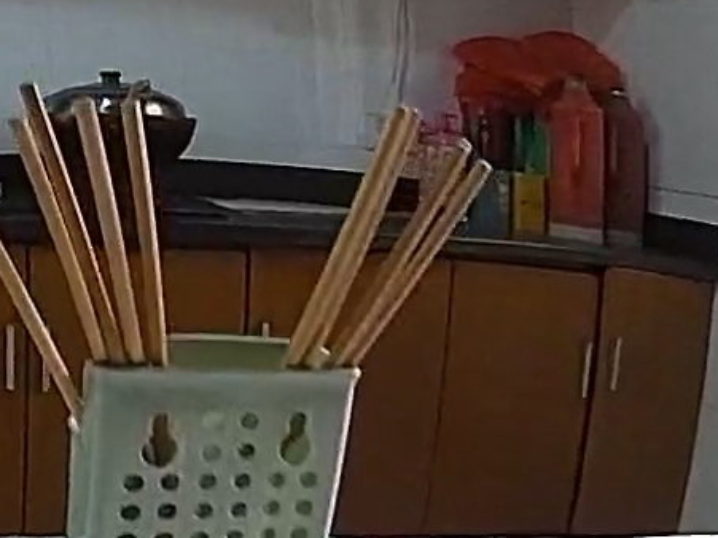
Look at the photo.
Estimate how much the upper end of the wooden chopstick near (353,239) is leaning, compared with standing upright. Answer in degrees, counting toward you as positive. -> 5
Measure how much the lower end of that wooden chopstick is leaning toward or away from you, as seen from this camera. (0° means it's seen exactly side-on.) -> Away from me by 7 degrees
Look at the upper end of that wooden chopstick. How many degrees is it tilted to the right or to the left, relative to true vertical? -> To the right by 21 degrees
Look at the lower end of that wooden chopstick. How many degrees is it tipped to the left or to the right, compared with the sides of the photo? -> To the left by 24 degrees
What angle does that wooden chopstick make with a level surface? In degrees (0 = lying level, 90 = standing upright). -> 68 degrees
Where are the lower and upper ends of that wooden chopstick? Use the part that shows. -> (292,369) and (408,108)
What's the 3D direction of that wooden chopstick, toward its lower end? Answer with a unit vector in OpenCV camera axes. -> (-0.45, 0.88, 0.15)
